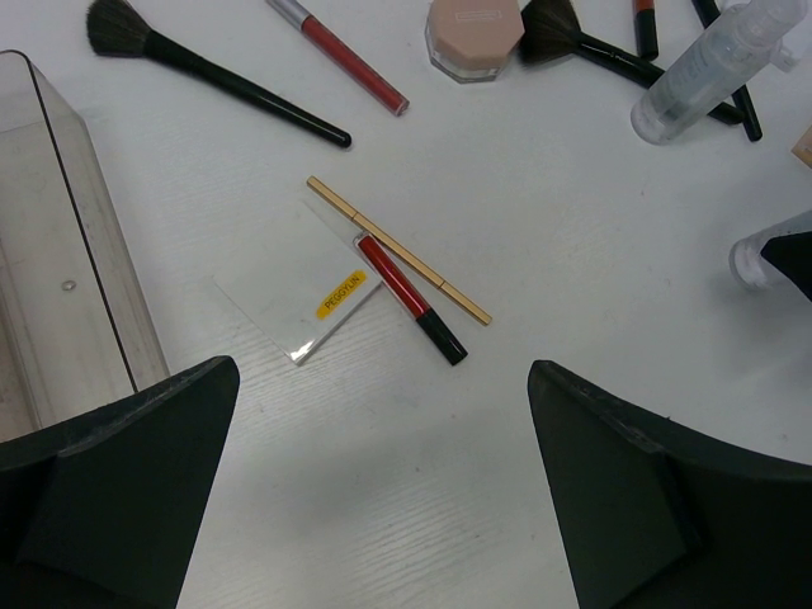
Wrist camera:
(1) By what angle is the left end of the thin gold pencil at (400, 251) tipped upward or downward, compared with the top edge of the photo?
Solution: 38° up
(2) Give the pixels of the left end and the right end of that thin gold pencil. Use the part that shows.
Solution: (308, 179) and (489, 322)
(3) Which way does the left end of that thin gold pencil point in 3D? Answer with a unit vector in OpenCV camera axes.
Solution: (-0.78, -0.62, 0.03)
